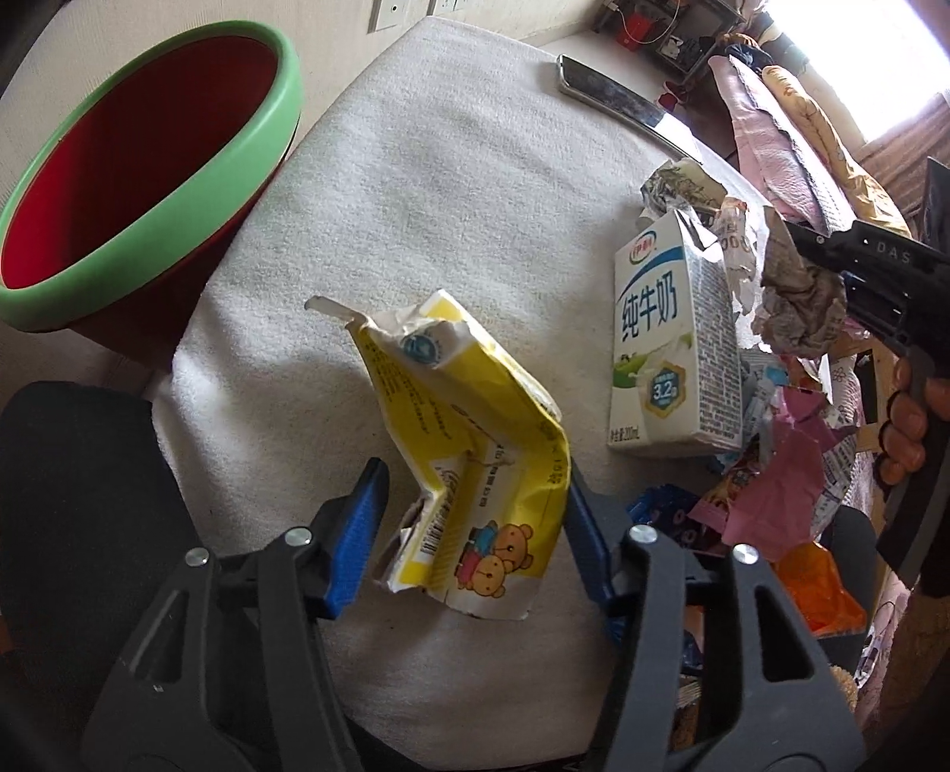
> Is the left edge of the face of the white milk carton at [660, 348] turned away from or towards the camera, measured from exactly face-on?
Away
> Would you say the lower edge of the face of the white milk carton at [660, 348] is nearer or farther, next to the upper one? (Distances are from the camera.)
Nearer
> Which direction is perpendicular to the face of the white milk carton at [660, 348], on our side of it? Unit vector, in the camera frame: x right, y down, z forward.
(-0.92, -0.24, -0.31)
